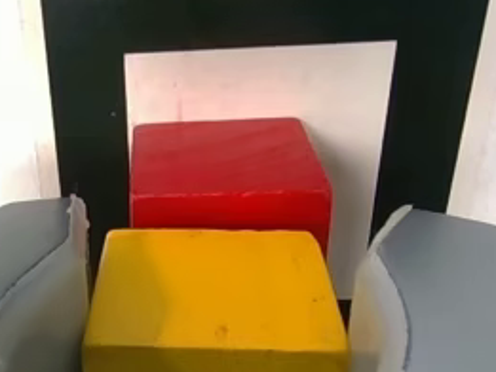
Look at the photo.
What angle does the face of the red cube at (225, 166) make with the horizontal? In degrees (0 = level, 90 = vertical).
88 deg
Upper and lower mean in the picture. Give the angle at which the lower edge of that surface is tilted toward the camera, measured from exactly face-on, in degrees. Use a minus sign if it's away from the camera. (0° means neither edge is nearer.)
67
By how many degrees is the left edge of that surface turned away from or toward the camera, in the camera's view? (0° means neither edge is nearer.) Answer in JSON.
{"direction": "none", "degrees": 0}
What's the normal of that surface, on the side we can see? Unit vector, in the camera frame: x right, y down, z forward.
x=0.02, y=-0.91, z=-0.41
